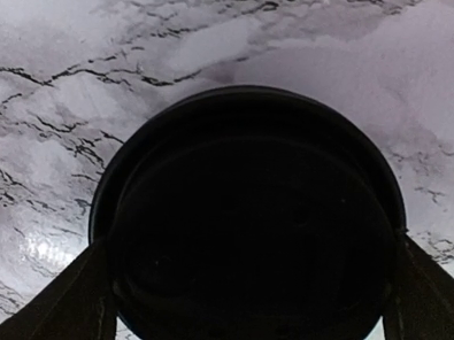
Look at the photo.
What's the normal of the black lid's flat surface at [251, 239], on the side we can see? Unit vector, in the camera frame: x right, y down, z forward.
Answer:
[-0.07, 0.16, -0.98]
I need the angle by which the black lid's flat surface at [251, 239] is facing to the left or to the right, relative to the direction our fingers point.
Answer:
to the left by 2°
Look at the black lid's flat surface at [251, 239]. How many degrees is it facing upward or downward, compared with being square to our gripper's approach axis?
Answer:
upward by 32°
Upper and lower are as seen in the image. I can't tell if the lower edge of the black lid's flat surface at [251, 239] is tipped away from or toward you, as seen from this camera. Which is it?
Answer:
away from me
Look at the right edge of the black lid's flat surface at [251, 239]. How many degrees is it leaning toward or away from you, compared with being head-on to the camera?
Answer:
toward me by 1°
